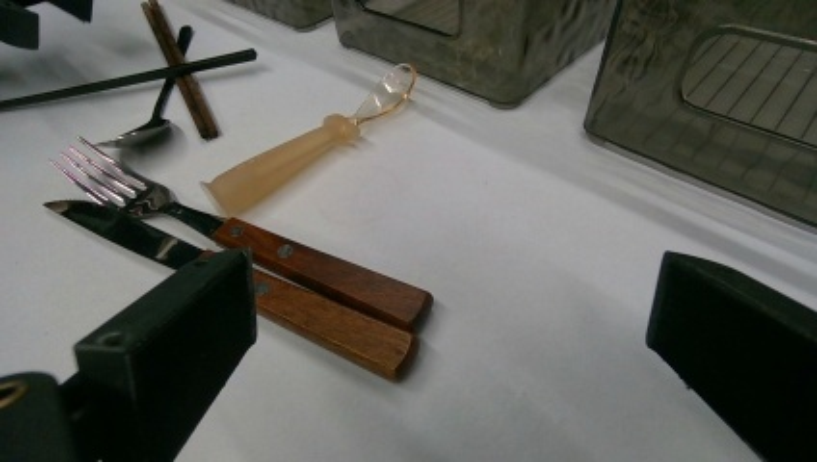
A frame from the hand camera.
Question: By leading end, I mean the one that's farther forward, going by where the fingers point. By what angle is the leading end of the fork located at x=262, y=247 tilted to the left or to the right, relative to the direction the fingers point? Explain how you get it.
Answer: Ends: left x=54, y=158; right x=426, y=317
Axis, right to left (right, down, forward): (-0.86, -0.29, 0.41)
Fingers: (-0.01, -0.31, 0.95)
Result: left by 61 deg

